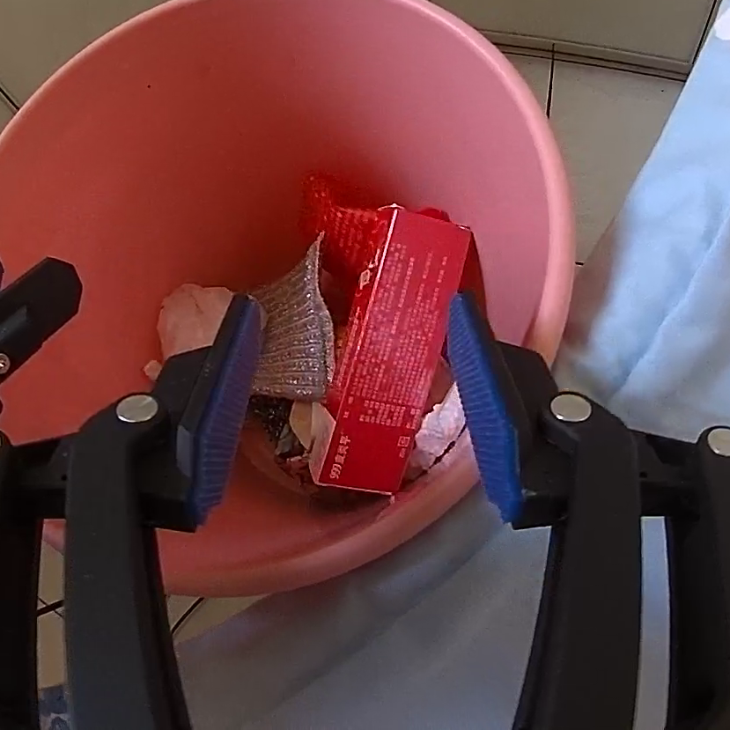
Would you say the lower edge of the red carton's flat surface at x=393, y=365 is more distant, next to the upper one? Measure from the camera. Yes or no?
Yes
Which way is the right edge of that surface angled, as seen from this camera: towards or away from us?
Away
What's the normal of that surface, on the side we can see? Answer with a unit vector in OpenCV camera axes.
[0.17, 0.21, -0.96]
